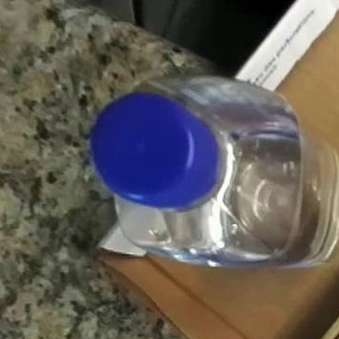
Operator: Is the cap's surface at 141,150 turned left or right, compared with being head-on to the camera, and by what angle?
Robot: left by 19 degrees
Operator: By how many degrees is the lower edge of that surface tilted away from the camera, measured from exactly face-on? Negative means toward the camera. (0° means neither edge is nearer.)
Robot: -8
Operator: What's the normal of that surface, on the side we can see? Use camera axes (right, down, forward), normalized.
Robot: [-0.29, -0.11, -0.95]
